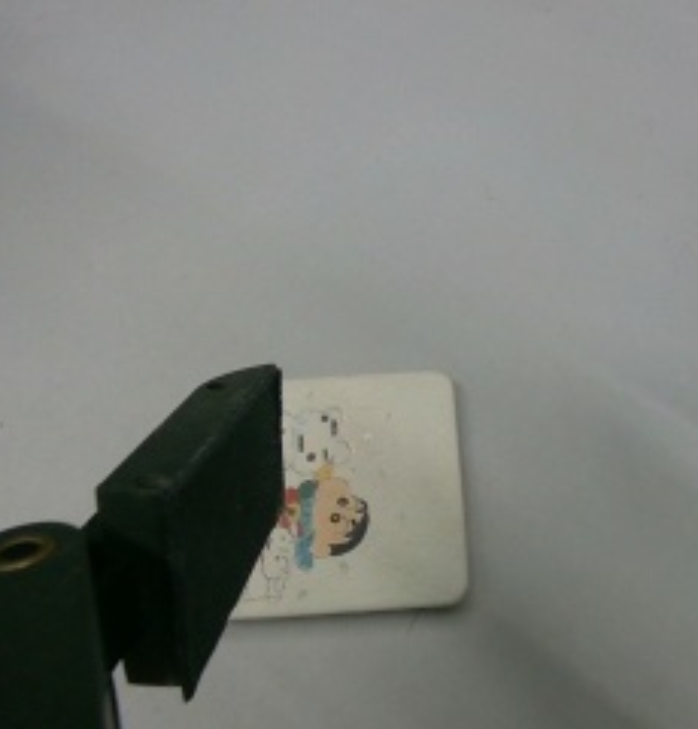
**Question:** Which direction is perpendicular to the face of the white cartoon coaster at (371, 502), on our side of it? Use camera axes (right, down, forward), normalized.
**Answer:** [-0.11, -0.51, -0.85]

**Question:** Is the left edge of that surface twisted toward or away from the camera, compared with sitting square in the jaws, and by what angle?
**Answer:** 0°

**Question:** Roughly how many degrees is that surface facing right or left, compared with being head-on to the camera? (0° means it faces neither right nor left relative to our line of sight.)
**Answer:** Left by 5°

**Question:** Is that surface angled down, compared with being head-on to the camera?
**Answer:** No

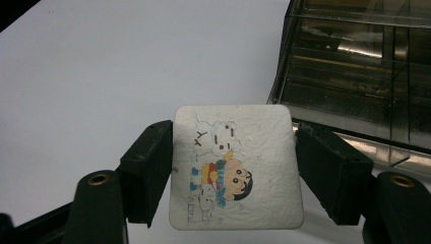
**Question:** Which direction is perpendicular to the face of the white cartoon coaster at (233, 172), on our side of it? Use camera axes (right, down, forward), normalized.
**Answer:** [-0.03, -0.36, -0.93]

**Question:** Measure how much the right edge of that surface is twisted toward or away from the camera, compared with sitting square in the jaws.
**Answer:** Toward the camera by 2°

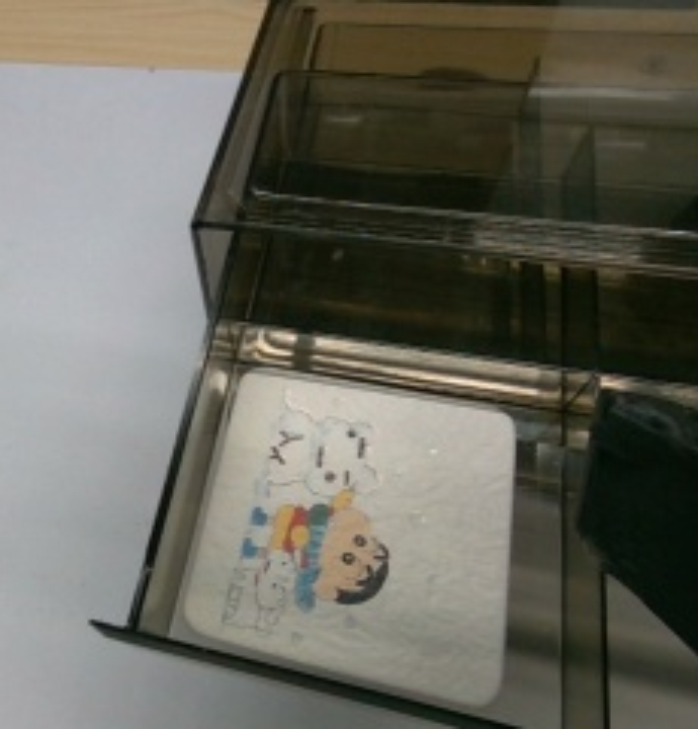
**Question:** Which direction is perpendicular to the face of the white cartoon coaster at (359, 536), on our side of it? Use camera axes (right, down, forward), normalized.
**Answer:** [0.08, -0.46, -0.88]

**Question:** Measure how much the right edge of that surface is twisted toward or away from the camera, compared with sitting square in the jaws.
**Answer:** Toward the camera by 8°

